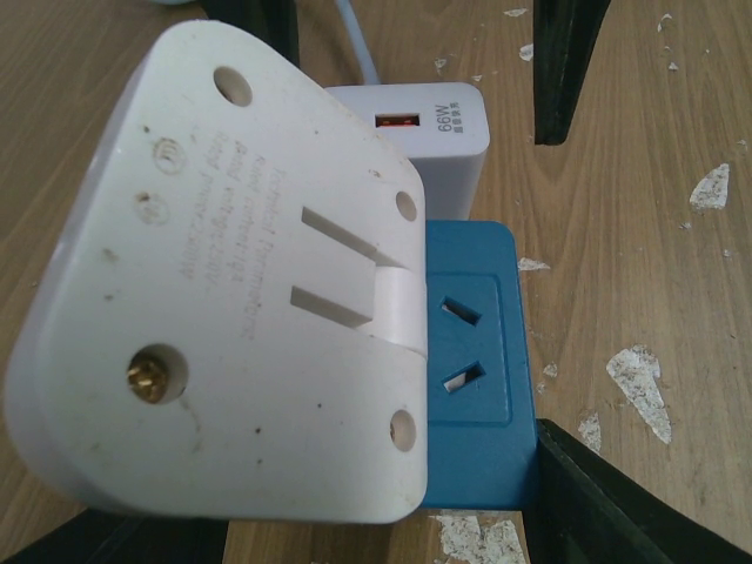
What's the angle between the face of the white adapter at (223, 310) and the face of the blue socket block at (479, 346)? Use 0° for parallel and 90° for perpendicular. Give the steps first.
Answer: Normal (right, down, forward): x=0.73, y=-0.24, z=-0.64
Other normal: x=-0.03, y=-0.46, z=-0.89
Result: 49 degrees
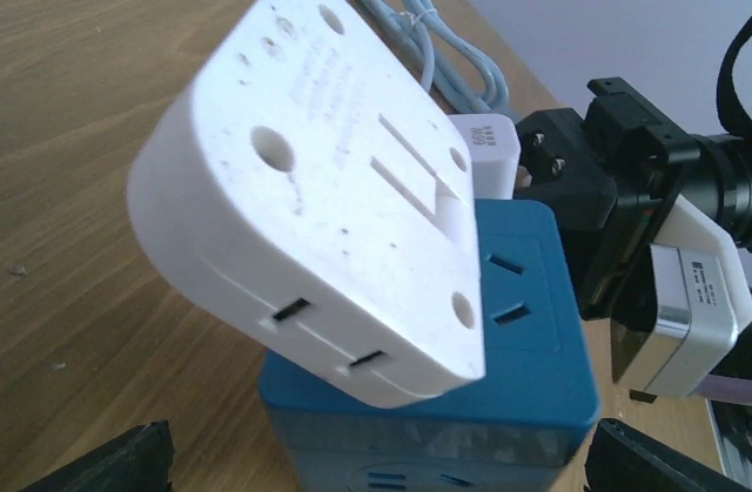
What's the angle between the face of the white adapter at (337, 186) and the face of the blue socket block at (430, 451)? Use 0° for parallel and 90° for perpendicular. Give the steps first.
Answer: Normal (right, down, forward): x=0.72, y=-0.43, z=-0.55
Other normal: x=-0.08, y=0.65, z=-0.75
Result: 86 degrees
